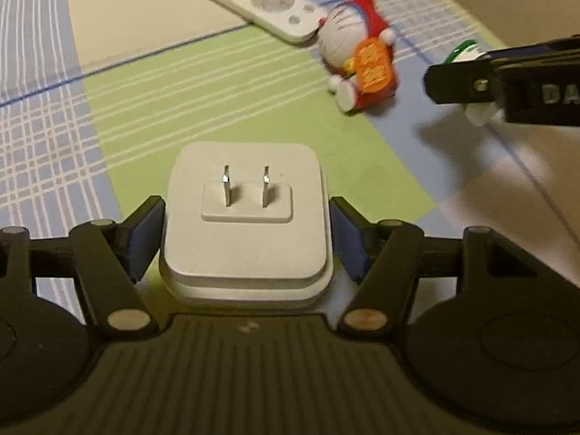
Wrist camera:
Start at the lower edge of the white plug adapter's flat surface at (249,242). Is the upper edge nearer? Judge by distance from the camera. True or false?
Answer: false
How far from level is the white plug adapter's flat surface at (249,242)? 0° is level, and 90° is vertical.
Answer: 5°
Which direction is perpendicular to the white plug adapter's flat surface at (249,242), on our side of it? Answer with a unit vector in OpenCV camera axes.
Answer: x=0.09, y=-0.47, z=-0.88
